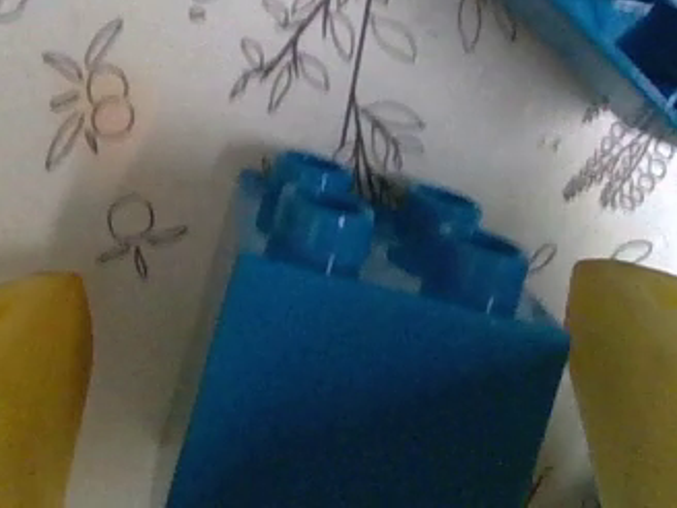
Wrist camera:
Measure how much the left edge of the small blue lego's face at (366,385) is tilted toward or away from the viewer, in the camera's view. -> Toward by 9°
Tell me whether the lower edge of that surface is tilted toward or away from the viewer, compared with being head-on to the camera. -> Away
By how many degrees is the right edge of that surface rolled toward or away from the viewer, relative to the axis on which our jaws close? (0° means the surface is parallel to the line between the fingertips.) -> Away by 5°
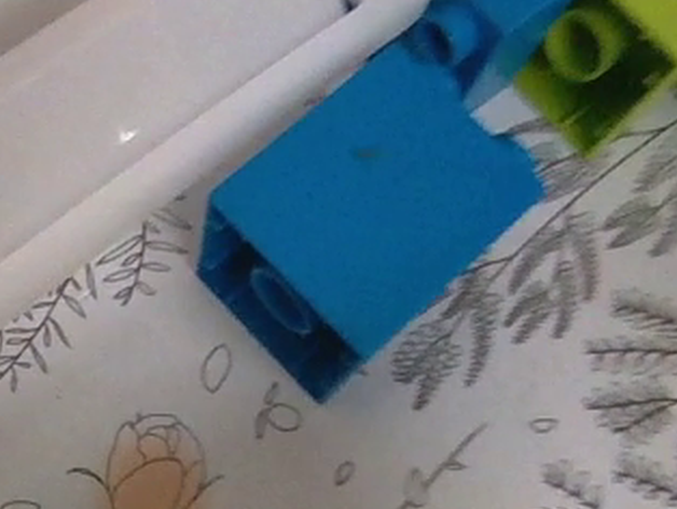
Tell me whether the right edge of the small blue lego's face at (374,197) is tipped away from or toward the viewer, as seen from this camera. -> Away
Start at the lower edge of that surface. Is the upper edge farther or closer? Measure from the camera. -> Farther
